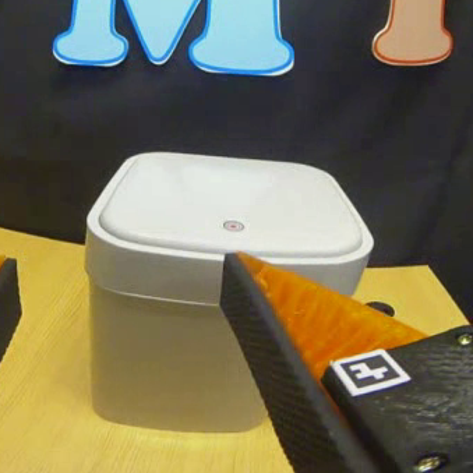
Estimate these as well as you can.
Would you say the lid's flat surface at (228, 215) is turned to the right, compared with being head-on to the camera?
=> Yes
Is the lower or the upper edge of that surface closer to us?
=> Lower
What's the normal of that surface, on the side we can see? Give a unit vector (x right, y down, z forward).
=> (0.17, -0.85, -0.49)
